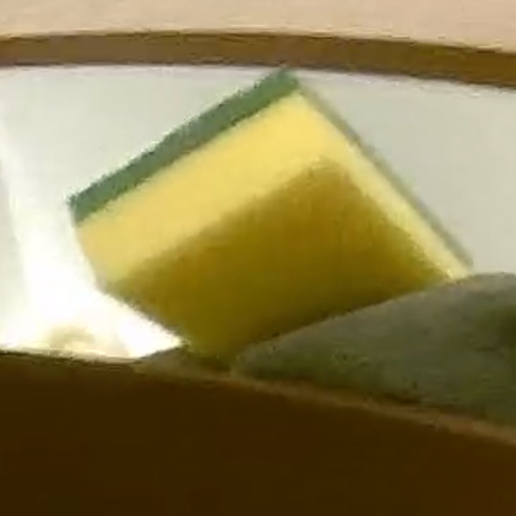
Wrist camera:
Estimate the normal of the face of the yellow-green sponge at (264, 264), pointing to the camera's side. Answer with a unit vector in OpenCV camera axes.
x=0.24, y=0.67, z=-0.70
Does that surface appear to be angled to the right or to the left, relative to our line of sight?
Right
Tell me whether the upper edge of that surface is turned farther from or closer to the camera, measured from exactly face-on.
Closer
